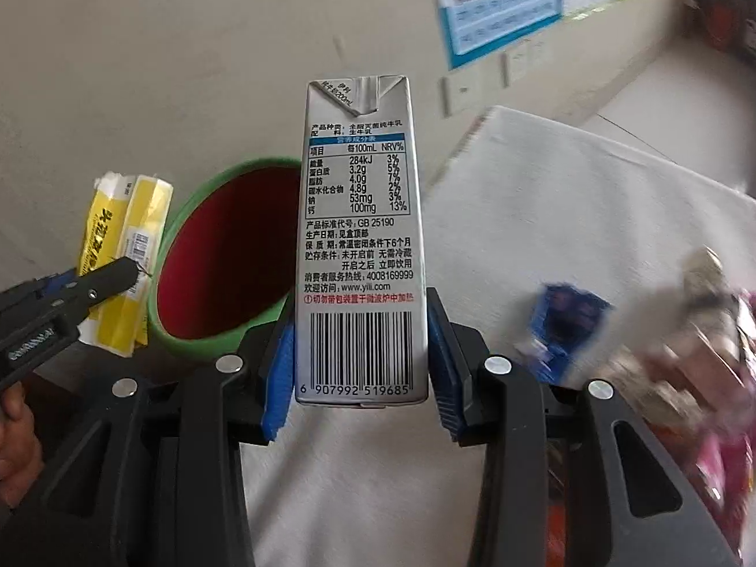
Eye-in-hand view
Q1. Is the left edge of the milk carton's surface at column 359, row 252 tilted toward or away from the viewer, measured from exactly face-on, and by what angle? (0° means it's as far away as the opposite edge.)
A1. 5° away

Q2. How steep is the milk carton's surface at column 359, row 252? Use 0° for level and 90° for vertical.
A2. 22°

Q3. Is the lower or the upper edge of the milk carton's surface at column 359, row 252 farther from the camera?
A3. Upper

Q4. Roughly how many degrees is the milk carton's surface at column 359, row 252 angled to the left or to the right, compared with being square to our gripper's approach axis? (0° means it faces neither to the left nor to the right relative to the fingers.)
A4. 5° left

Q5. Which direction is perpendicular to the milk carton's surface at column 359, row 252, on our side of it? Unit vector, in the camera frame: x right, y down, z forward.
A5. (-0.03, -0.17, -0.99)

